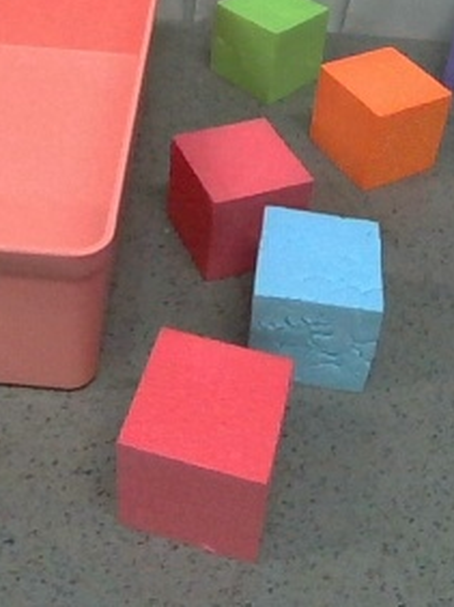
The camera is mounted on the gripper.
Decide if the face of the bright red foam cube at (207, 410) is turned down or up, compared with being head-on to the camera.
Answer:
up
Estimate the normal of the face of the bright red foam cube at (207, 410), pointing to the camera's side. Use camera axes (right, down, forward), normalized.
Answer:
x=0.08, y=-0.67, z=-0.74
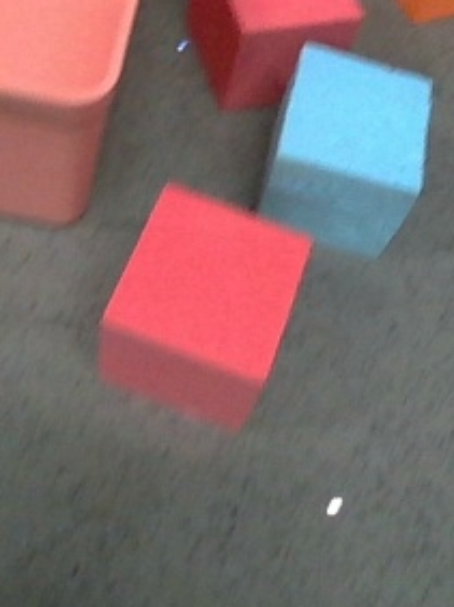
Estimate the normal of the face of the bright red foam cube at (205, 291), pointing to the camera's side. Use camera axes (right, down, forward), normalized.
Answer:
x=0.16, y=-0.41, z=-0.90
